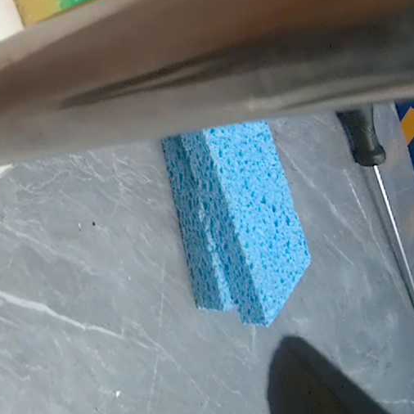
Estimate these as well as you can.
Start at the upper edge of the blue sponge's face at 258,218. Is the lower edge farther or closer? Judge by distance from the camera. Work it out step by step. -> Normal (right, down, forward): (0.87, -0.10, -0.49)
Result: Closer.
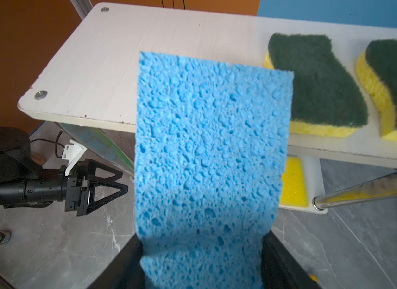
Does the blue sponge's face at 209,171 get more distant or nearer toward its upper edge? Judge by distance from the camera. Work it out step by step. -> Normal (right, down, forward): (0.02, 0.13, -0.99)
Result: Nearer.
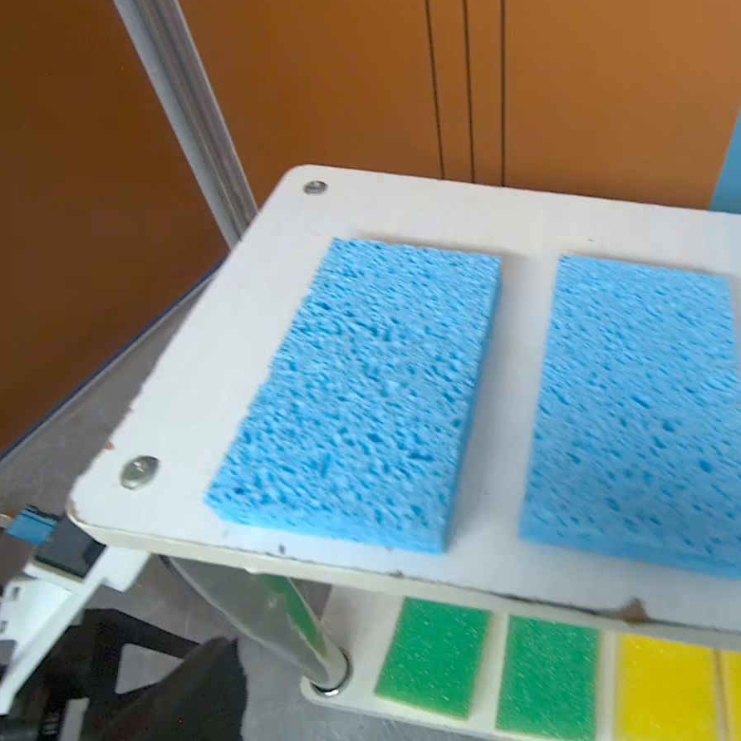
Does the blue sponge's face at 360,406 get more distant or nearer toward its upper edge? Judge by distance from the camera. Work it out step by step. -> Normal (right, down, forward): (-0.18, -0.62, -0.77)
Result: More distant.
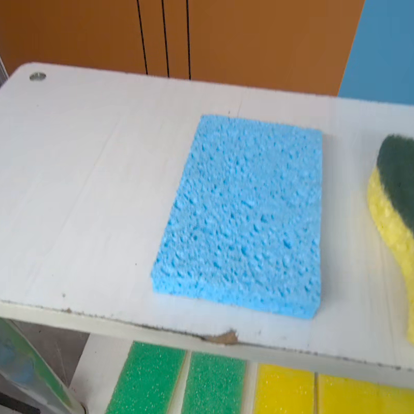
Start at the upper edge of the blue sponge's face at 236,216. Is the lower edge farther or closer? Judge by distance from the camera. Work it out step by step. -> Normal (right, down, forward): (0.01, -0.73, -0.69)
Result: Closer.
